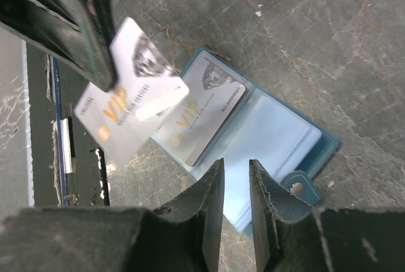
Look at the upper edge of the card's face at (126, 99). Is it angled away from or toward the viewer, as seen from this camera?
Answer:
toward
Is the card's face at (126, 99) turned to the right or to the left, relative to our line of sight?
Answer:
left
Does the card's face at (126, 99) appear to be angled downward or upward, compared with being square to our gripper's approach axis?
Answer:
up
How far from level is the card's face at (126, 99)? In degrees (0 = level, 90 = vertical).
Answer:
21°
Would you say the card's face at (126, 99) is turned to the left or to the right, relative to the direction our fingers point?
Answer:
left
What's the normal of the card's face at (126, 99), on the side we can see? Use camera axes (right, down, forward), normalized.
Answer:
(-0.53, 0.24, -0.82)
